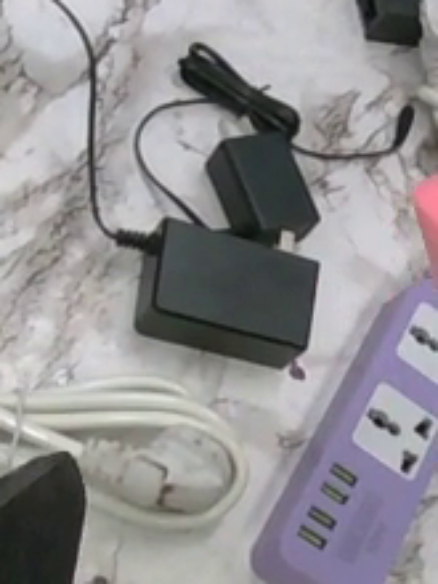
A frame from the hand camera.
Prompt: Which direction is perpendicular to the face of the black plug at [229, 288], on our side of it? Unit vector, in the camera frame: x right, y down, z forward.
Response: (0.33, -0.34, -0.88)

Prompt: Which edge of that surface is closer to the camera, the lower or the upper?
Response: lower

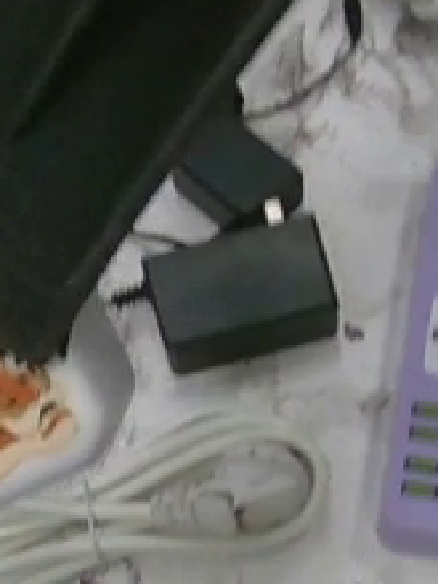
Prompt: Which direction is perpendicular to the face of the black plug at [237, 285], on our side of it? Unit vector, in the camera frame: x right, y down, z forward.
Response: (-0.08, -0.48, -0.88)

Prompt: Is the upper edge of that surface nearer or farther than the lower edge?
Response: farther

